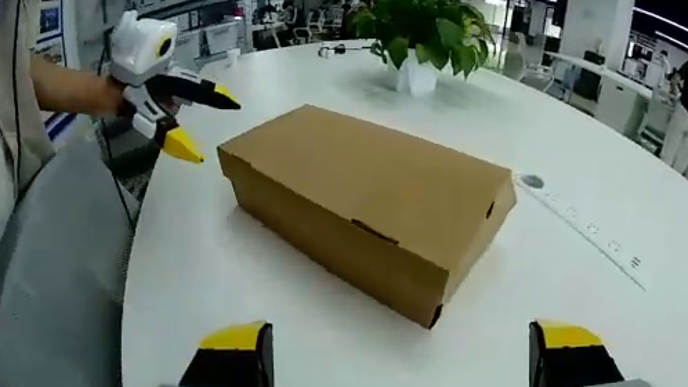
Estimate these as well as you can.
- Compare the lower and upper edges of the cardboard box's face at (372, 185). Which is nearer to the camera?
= Lower
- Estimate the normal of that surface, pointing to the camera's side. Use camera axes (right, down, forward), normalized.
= [-0.07, -0.80, -0.60]
